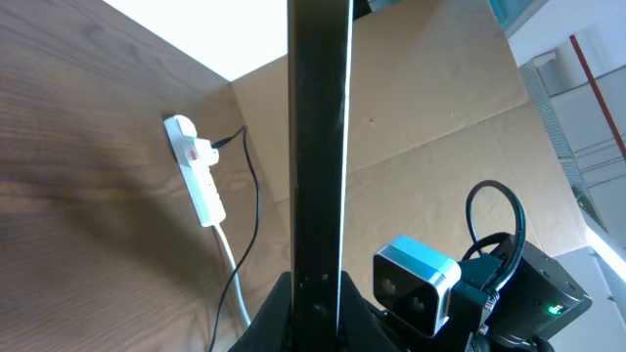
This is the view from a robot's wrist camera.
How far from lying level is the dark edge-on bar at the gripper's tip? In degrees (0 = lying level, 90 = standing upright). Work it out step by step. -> Ends: upper (x=321, y=0); lower (x=312, y=351)
Axis, lower to upper (right, down, forward): [0.02, -0.96, -0.26]
Up: [0.92, -0.36, -0.16]
Result: 24 degrees
